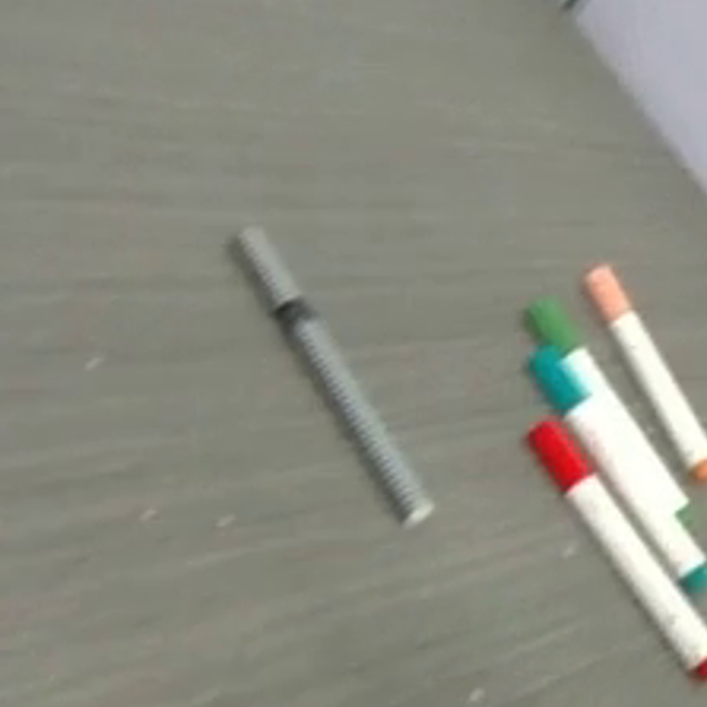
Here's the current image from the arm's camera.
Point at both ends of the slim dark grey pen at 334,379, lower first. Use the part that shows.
422,521 and 241,230
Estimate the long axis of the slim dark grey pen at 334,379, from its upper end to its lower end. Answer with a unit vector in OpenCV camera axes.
[0.43, 0.77, -0.48]
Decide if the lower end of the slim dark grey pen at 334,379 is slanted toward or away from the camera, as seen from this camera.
toward
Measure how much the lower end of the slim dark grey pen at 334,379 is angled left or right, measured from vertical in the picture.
right by 32°
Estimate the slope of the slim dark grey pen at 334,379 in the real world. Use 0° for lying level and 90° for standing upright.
1°
